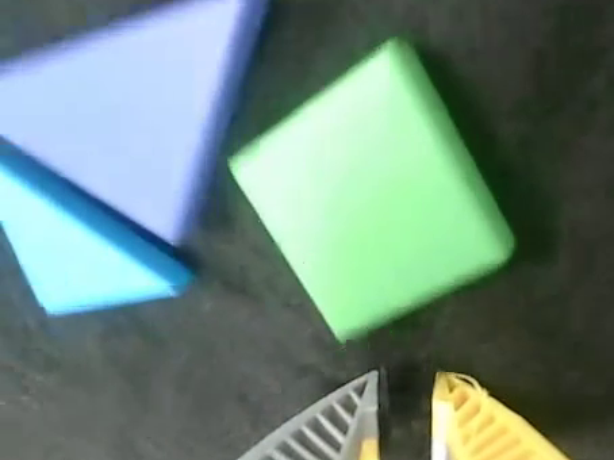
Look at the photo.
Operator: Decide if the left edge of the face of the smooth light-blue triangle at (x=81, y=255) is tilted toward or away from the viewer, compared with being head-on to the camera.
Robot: away
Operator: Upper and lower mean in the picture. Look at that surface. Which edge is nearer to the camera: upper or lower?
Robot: upper
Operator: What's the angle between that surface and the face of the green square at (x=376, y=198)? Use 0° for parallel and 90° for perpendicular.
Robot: 2°
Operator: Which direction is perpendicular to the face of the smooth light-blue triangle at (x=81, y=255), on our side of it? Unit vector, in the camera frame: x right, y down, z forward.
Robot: x=-0.46, y=0.29, z=-0.84
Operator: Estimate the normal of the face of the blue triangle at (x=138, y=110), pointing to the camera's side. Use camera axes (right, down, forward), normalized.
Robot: x=-0.46, y=0.28, z=-0.85
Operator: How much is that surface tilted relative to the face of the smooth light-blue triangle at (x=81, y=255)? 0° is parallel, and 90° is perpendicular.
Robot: 1°
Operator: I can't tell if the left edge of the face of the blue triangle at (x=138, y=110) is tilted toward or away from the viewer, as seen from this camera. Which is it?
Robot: away
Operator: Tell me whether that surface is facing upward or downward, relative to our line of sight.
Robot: down
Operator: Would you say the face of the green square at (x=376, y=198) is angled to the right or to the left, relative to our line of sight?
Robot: left
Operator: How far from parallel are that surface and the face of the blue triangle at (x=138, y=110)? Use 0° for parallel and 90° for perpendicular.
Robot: 1°
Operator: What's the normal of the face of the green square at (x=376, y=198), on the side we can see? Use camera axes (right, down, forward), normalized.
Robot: x=-0.44, y=0.28, z=-0.85
